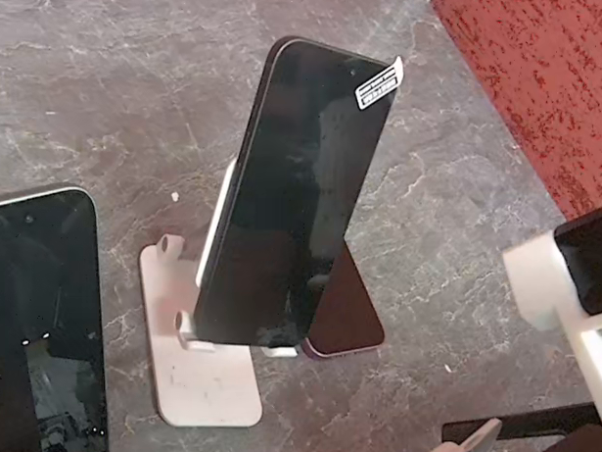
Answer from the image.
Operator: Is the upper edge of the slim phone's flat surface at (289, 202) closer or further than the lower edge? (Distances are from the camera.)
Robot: closer
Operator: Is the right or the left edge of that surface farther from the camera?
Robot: right
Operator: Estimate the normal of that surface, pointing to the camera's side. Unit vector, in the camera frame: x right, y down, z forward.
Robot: (0.47, 0.40, -0.79)
